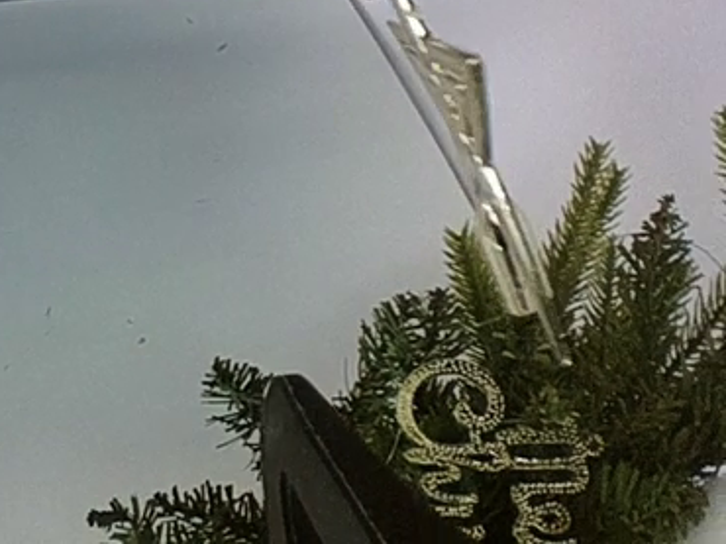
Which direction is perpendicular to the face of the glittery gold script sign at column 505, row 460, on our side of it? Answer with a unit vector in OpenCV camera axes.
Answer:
[0.04, -0.42, -0.91]
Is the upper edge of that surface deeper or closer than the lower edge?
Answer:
deeper
